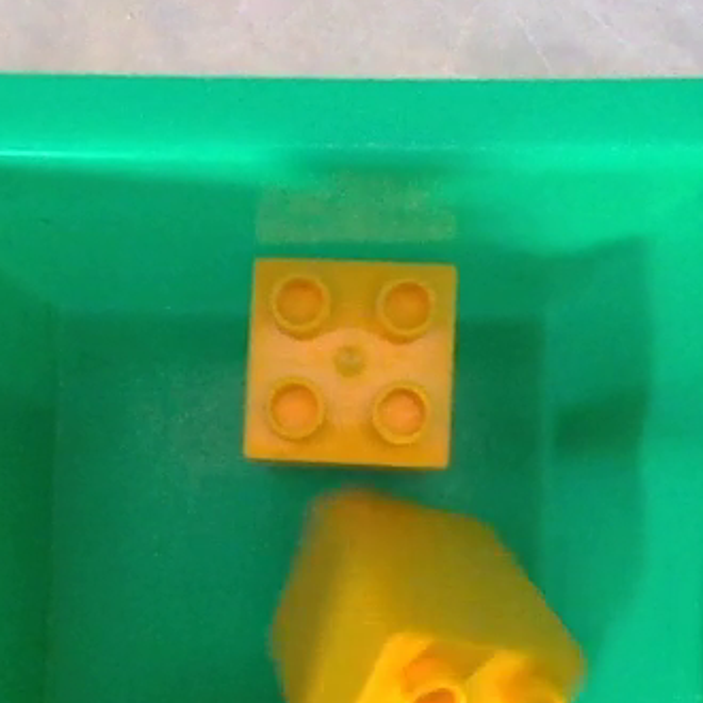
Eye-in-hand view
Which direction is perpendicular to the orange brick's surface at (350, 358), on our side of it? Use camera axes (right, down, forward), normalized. (0.06, -0.10, -0.99)
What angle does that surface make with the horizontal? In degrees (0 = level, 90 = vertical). 5 degrees
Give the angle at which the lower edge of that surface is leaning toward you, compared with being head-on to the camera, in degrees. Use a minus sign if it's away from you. 5
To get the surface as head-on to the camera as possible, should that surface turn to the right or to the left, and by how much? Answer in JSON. {"turn": "left", "degrees": 3}
